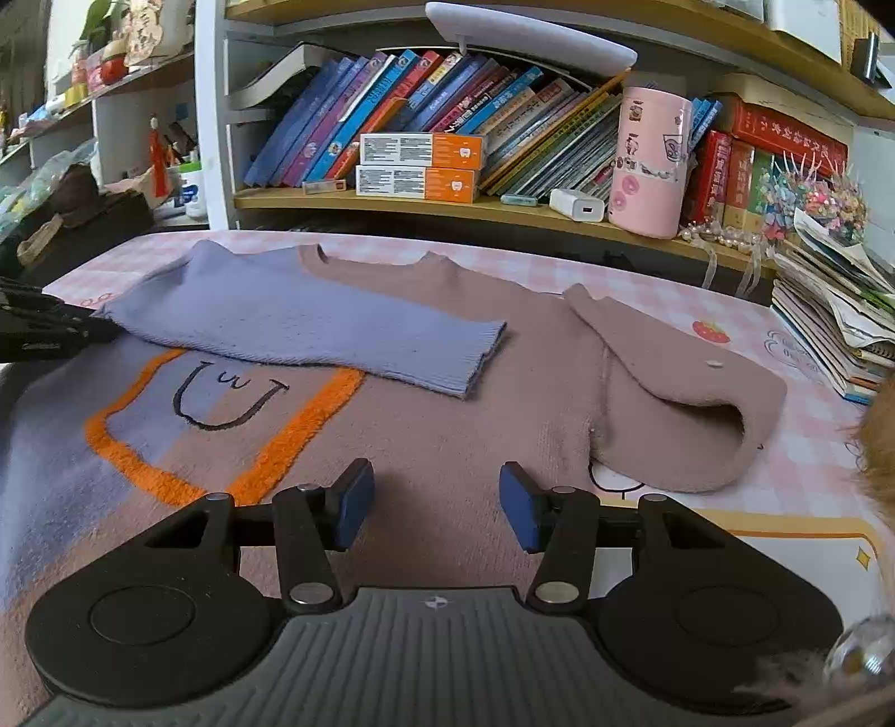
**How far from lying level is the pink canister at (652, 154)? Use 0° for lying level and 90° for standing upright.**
87°.

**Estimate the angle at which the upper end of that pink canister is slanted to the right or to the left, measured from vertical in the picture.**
4° to the right.

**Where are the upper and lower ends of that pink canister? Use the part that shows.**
(655, 73) and (643, 236)

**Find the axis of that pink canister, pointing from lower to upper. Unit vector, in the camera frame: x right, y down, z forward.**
(0.01, -0.87, -0.50)

